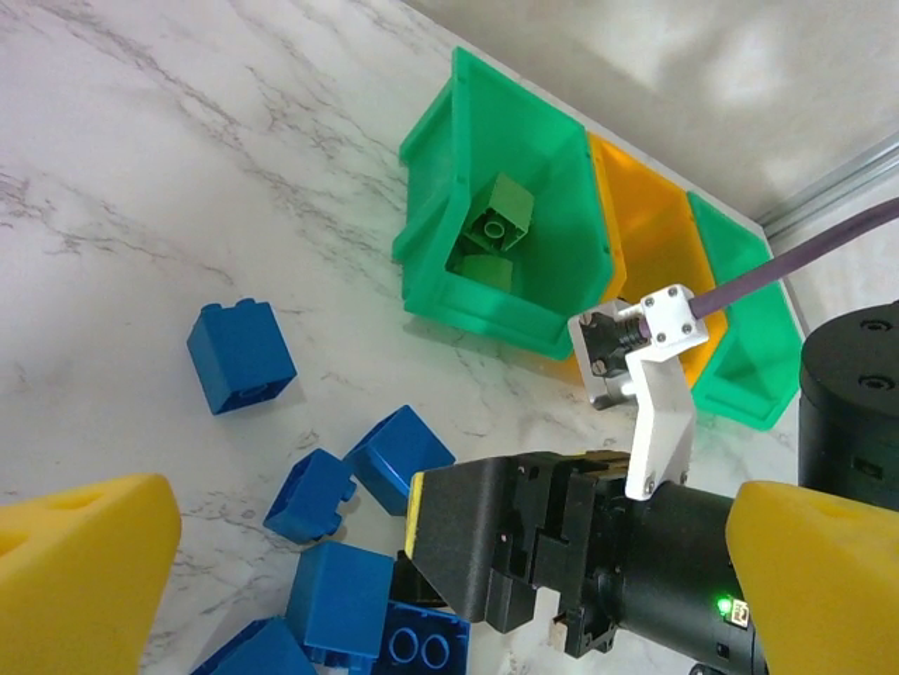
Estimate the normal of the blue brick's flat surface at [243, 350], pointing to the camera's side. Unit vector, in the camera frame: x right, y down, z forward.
x=0.53, y=-0.44, z=-0.73

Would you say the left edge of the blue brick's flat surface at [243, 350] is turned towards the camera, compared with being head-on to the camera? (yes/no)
yes

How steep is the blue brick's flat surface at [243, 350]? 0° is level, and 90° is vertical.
2°

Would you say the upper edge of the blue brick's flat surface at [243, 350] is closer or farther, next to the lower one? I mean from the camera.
farther

